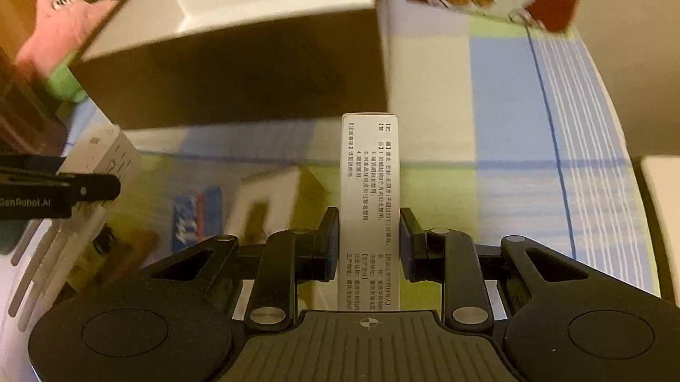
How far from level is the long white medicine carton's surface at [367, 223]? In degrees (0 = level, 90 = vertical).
17 deg.
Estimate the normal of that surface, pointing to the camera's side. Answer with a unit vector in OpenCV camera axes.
[-0.06, -0.22, -0.97]
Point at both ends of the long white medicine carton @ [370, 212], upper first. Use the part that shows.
[371, 113] and [368, 311]
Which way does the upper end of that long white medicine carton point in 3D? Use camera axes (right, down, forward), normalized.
[0.04, -0.97, 0.23]
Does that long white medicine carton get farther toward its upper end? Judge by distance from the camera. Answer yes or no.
Yes.
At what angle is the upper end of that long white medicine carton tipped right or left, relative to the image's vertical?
1 deg right.
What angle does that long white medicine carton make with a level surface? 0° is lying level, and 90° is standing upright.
15 deg.
